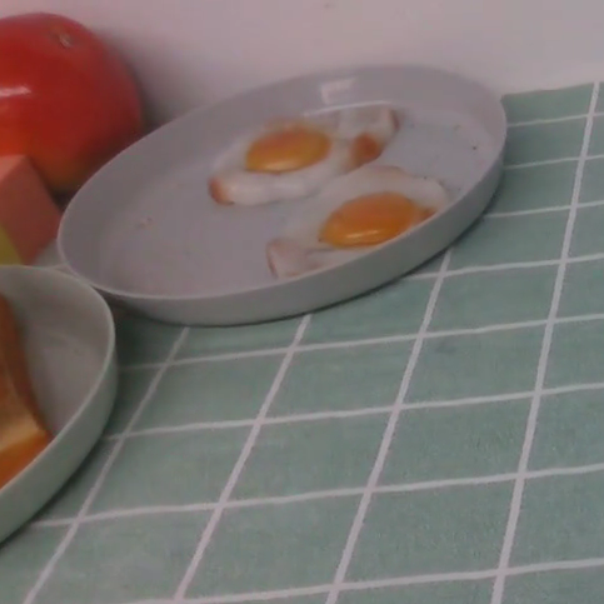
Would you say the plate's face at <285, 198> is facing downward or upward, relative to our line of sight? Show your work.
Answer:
Normal (right, down, forward): [-0.35, -0.74, -0.57]
Result: up
